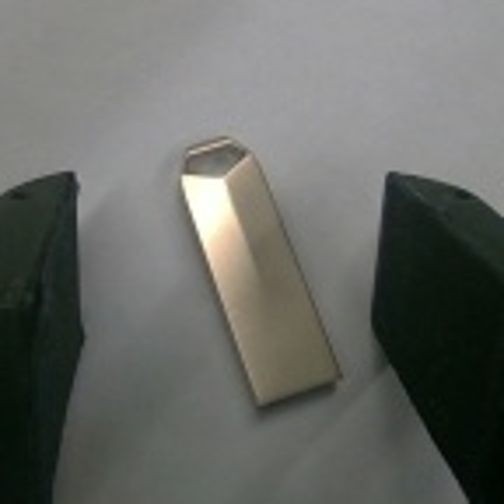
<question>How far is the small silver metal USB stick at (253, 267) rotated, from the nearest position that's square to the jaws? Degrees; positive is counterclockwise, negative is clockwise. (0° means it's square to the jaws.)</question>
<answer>21</answer>
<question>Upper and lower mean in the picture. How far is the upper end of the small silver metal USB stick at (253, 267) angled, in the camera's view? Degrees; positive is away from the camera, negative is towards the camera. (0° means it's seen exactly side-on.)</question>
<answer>11</answer>
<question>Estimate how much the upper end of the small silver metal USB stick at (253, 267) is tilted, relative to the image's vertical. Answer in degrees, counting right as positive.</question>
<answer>-20</answer>
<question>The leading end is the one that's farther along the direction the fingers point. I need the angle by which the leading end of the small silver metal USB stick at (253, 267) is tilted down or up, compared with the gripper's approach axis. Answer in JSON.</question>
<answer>{"direction": "up", "degrees": 56}</answer>
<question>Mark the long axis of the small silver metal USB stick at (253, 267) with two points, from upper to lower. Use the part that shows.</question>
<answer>(208, 142) and (300, 395)</answer>
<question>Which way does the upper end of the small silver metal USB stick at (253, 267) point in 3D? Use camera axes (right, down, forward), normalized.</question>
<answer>x=-0.33, y=-0.92, z=0.20</answer>
